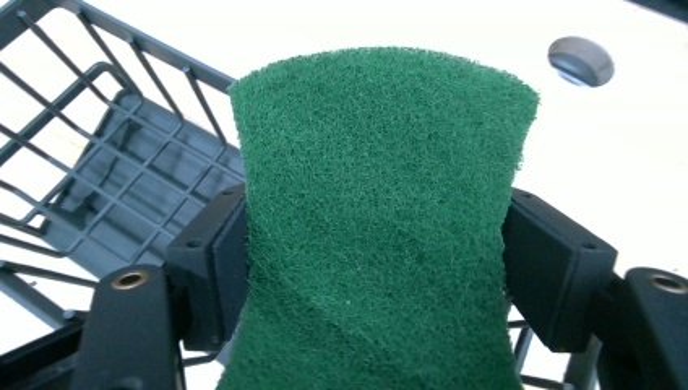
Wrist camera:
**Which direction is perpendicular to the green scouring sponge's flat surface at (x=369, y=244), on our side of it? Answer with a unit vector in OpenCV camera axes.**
[-0.03, -0.07, -1.00]

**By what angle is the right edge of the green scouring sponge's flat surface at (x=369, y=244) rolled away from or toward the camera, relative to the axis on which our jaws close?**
2° toward the camera

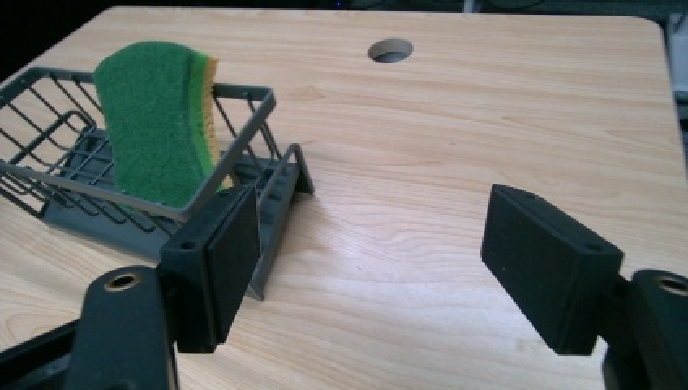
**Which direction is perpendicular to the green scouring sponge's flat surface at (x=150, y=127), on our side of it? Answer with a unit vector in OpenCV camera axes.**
[-0.28, 0.08, -0.96]

